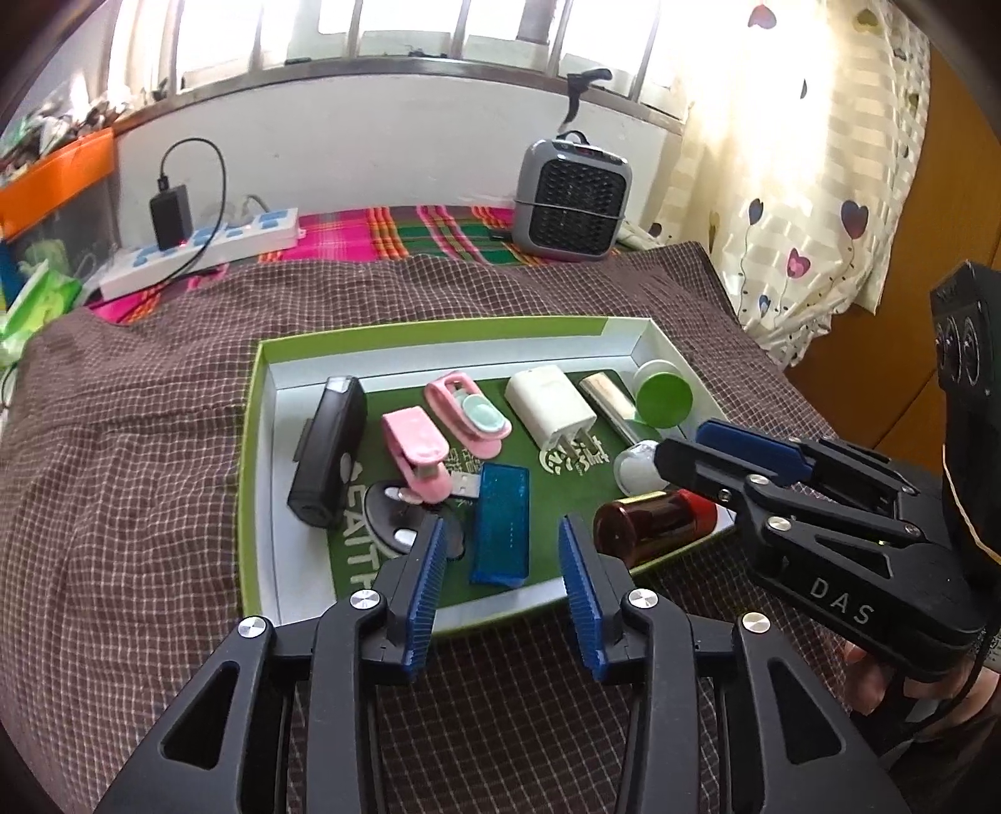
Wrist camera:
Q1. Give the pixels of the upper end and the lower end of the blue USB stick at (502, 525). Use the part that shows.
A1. (503, 463) and (501, 587)

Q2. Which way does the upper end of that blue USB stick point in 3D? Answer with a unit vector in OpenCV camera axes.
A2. (0.02, -0.73, 0.68)

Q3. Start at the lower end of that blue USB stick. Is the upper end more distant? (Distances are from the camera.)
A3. Yes.

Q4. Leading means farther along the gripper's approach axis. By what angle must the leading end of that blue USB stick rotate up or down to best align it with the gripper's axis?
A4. Turn it 35° down.

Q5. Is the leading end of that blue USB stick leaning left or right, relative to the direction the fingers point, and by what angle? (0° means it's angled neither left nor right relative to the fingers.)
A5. 2° right.

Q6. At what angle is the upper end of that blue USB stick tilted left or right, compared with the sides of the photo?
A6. 1° right.

